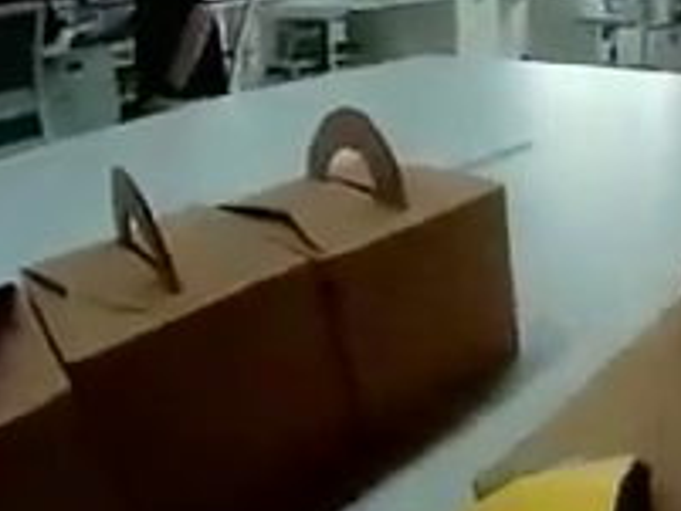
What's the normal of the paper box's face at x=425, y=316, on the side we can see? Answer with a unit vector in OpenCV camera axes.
x=0.56, y=0.24, z=-0.79
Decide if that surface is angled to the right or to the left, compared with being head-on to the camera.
Right
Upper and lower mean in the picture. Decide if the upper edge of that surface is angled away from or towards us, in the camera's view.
Towards
